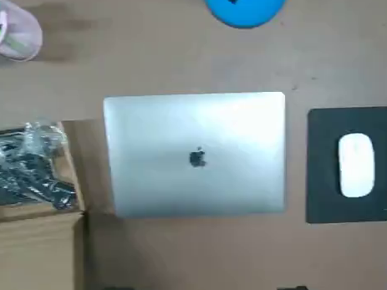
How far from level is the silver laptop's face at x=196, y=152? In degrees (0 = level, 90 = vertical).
0 degrees.

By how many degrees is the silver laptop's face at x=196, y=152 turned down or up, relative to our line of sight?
6 degrees down.

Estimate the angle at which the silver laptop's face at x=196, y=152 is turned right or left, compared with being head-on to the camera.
5 degrees left.

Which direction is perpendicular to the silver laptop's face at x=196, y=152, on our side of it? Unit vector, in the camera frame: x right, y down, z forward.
[-0.09, 0.08, -0.99]

